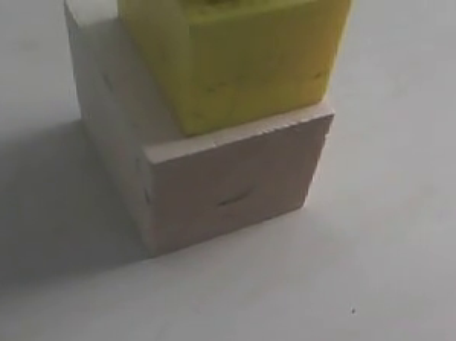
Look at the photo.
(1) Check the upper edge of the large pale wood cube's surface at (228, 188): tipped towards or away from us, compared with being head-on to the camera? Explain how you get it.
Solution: Normal (right, down, forward): (0.41, 0.79, -0.45)
Result: towards
